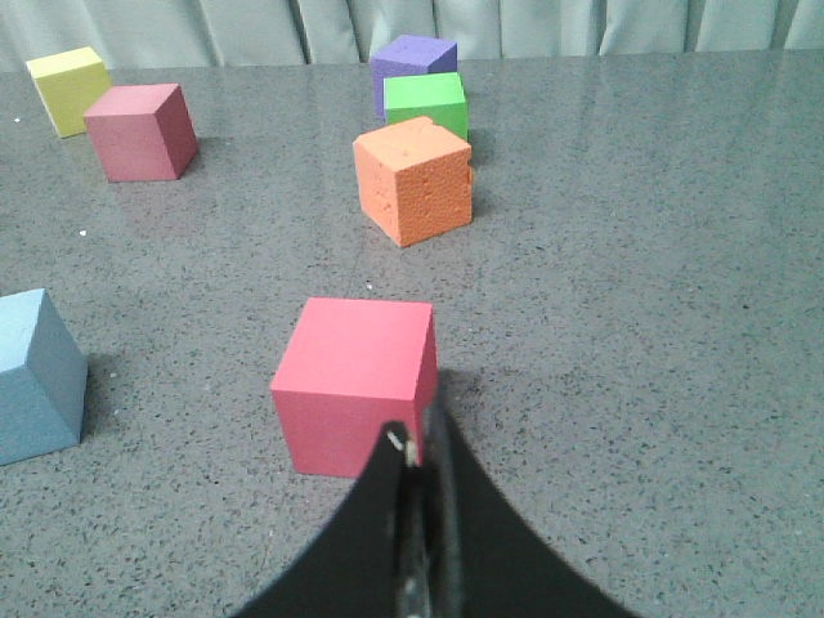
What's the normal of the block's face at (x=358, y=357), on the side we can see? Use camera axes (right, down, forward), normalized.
(-0.06, -0.75, -0.66)
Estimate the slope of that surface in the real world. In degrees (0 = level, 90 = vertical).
0°
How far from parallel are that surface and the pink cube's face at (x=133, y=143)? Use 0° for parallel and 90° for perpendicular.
90°
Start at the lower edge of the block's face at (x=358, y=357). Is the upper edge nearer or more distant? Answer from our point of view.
more distant
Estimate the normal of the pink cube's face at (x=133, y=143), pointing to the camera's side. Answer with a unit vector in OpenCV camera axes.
(-0.04, 0.66, -0.75)
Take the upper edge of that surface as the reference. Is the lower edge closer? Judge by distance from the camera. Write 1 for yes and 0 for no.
0
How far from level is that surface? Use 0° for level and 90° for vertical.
89°
